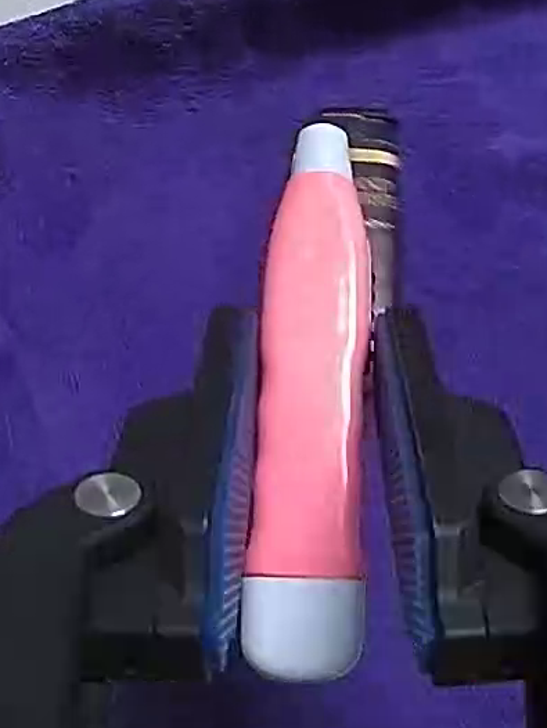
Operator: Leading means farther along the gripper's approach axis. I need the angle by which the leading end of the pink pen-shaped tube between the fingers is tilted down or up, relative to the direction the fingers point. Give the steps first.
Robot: Ends: upper (325, 123); lower (295, 681)
Axis, lower to upper (right, down, forward): [0.07, -0.95, 0.29]
Fingers: [0.03, -0.53, 0.85]
Result: 41° up
